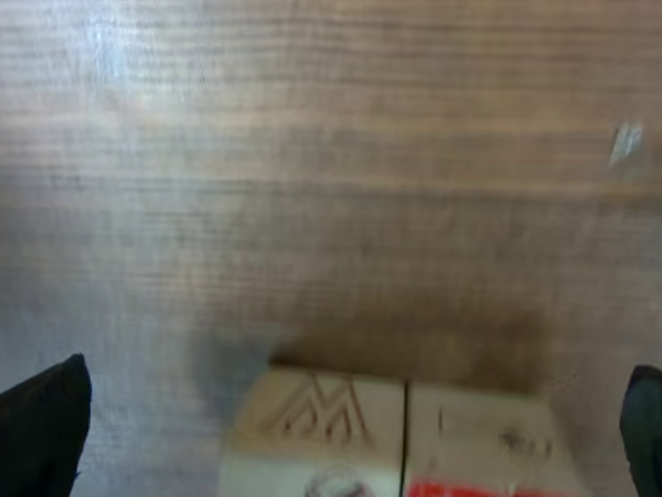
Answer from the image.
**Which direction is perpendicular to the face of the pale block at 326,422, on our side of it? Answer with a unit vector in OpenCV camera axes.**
[0.01, -0.95, -0.31]

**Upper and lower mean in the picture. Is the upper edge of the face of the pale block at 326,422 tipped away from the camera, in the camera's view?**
yes

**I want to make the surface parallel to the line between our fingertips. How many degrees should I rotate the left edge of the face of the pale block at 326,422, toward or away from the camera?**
turn it 1 degree away from the camera

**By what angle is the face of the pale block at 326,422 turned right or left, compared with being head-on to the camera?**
1 degree right

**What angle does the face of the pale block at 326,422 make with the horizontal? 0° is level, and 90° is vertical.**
86 degrees

